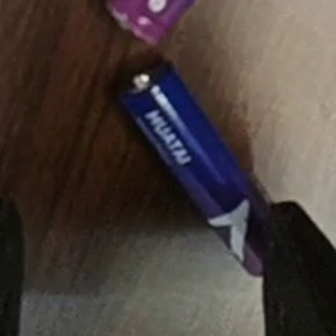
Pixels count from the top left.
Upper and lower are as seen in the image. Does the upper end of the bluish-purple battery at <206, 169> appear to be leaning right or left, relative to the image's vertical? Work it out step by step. Ends: upper <143, 71>; lower <272, 266>
Result: Left.
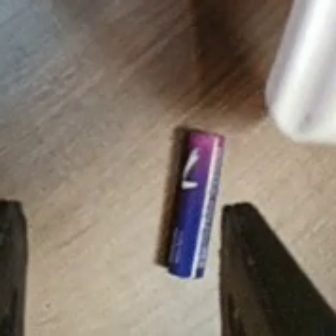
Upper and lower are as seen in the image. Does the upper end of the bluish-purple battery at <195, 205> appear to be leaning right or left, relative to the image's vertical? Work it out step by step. Ends: upper <206, 132>; lower <182, 277>
Result: Right.
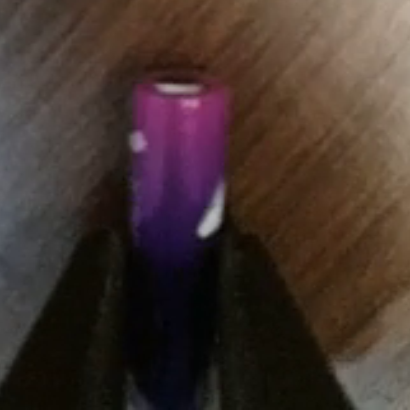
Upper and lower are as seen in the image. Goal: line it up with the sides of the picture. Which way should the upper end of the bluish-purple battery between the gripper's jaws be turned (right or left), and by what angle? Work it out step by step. Ends: upper <181, 74>; lower <165, 409>
Result: Turn it 3 degrees left.
